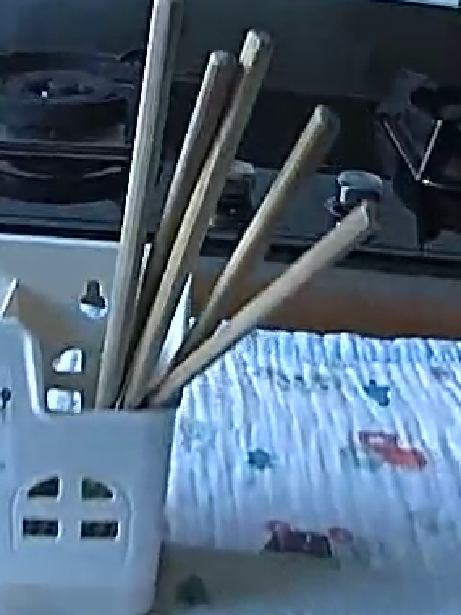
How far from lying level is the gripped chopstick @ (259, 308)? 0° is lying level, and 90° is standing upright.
51°
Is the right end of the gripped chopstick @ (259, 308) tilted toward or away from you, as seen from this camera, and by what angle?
toward by 46°
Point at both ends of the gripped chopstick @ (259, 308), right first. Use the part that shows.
(375, 209) and (141, 406)
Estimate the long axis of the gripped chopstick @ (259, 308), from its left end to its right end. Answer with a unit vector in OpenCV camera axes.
(0.53, -0.46, -0.71)
